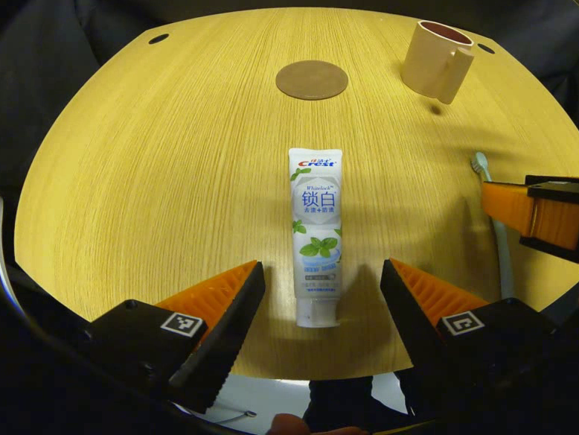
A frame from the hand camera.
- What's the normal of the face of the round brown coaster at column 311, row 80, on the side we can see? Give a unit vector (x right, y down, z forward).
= (-0.08, -0.28, -0.96)
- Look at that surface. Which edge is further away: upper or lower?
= Upper
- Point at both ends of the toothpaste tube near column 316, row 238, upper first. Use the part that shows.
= column 313, row 147 and column 320, row 328
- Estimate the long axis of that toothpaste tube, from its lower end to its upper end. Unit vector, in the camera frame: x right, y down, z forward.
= (0.02, -0.95, 0.31)
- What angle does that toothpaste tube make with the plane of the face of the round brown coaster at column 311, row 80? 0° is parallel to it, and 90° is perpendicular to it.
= 2 deg
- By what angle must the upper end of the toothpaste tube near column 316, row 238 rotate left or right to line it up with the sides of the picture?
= Turn it 2 deg right
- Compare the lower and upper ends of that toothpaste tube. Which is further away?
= Upper
